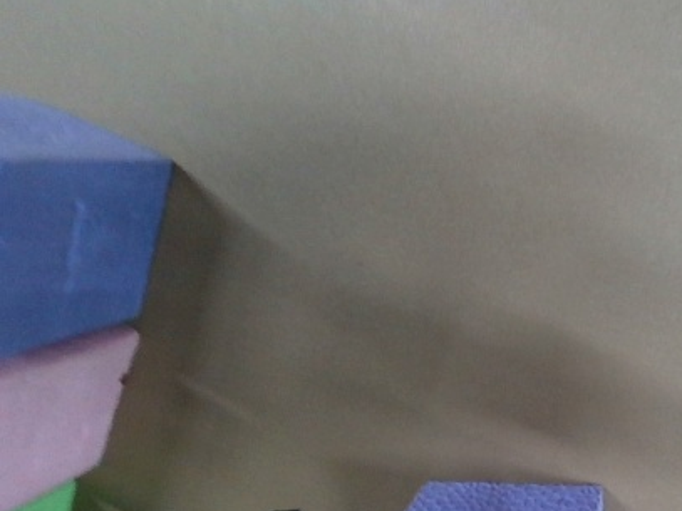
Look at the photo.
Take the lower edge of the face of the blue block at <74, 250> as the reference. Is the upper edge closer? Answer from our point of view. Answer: Yes
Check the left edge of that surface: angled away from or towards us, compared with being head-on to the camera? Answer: Towards
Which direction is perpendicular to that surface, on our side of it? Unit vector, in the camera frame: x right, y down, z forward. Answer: (0.84, 0.38, -0.39)
